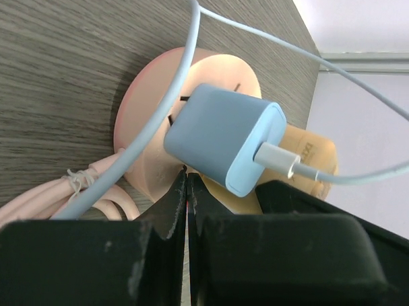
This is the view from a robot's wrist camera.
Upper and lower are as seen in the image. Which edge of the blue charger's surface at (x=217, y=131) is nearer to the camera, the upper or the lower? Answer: The lower edge.
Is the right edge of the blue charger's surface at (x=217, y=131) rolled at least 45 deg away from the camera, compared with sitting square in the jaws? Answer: No.
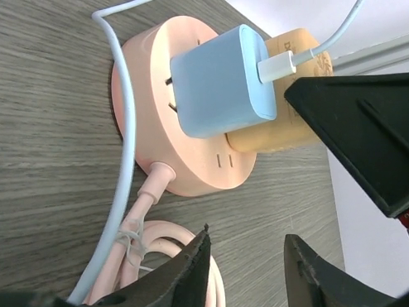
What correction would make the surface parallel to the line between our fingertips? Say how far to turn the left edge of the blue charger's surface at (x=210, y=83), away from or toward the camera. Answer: Turn it 24 deg toward the camera.
